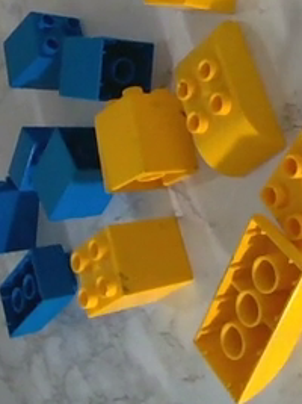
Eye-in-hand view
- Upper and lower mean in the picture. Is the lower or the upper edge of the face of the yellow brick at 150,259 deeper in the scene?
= upper
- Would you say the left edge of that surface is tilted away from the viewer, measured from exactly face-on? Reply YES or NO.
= NO
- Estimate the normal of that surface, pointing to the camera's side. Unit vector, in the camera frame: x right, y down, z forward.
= x=0.54, y=-0.37, z=-0.76
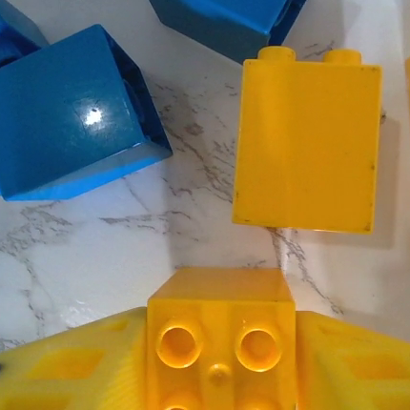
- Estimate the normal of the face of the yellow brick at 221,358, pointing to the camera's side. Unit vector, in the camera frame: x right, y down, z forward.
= x=-0.11, y=-0.02, z=-0.99
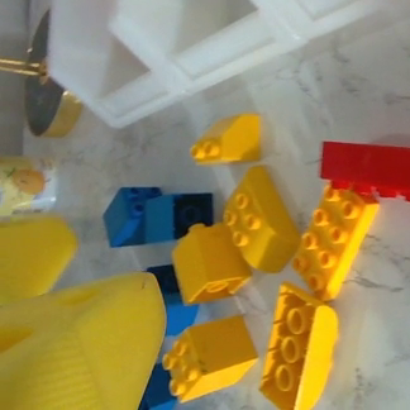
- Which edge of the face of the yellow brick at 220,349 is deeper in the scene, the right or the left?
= right
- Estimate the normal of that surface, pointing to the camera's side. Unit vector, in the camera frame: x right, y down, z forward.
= x=0.40, y=-0.61, z=-0.68
